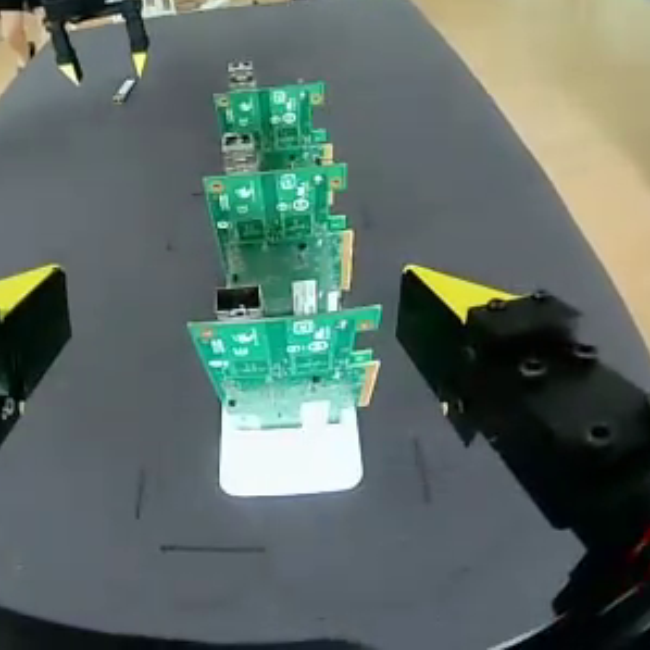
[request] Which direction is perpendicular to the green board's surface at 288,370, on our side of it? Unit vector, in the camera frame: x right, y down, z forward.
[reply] (0.12, 0.85, -0.51)
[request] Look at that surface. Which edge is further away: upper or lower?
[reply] The lower edge
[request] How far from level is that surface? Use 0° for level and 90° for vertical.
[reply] 90 degrees
